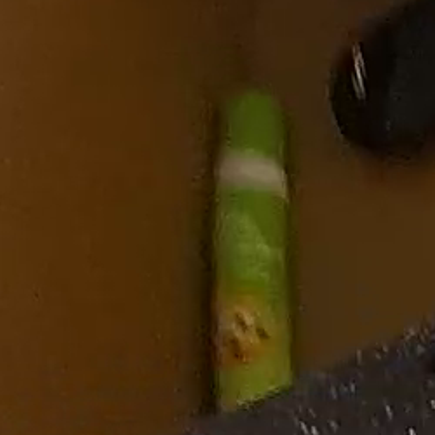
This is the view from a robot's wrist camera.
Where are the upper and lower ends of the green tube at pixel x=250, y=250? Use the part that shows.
x=254, y=87 and x=256, y=413
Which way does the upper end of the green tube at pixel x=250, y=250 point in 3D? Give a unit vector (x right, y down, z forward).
(0.07, -0.92, 0.40)
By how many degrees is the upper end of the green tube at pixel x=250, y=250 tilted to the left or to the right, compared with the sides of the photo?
0°
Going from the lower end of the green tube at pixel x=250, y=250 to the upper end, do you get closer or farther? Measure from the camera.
farther
